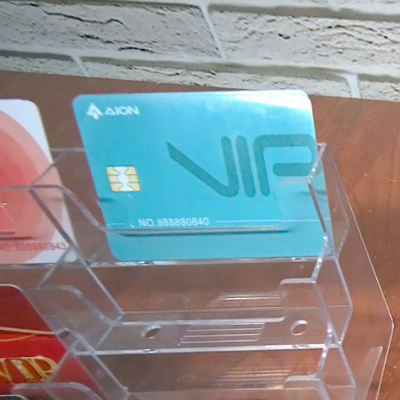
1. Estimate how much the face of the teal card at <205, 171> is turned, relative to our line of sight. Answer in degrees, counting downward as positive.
-3
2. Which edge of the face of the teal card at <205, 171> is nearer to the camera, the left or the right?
Right.
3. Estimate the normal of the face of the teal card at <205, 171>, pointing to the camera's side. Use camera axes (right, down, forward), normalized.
[-0.60, 0.01, -0.80]
